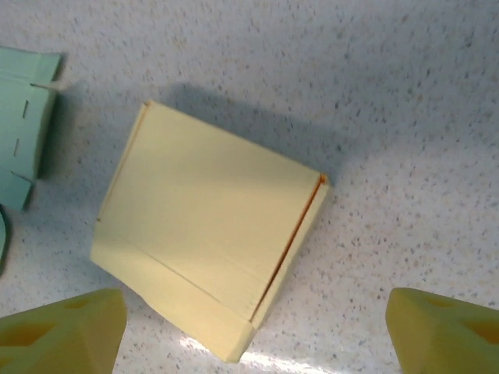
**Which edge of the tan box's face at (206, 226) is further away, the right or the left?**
The left edge

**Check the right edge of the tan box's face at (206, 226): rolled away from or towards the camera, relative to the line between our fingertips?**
Towards the camera

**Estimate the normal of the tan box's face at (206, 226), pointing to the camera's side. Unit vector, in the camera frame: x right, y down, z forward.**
[-0.36, -0.08, -0.93]

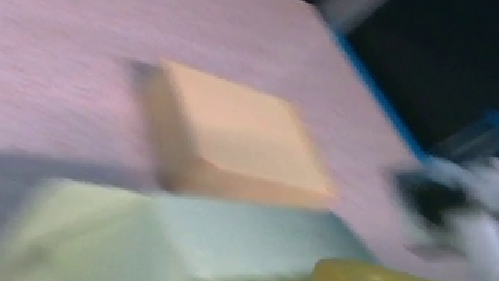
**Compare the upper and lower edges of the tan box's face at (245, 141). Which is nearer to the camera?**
The lower edge

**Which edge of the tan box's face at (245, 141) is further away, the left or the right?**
The right edge

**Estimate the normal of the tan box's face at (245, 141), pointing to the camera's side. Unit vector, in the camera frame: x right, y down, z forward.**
[0.66, -0.56, -0.50]

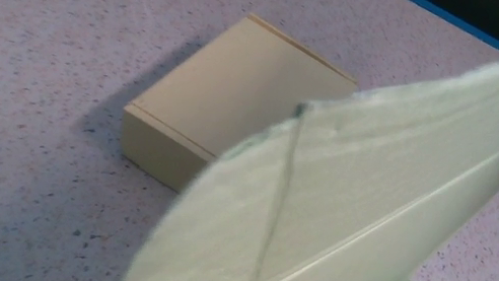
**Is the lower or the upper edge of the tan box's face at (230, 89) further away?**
The upper edge

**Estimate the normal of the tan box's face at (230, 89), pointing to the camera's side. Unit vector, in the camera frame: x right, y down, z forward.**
[0.31, -0.67, -0.67]

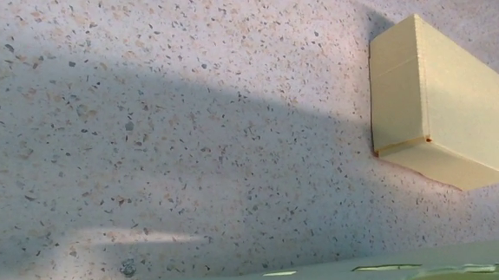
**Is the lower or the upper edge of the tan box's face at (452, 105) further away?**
The upper edge

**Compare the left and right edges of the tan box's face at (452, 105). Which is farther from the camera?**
The right edge

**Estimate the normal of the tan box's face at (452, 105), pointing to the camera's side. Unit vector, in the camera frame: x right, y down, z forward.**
[0.55, -0.30, -0.78]

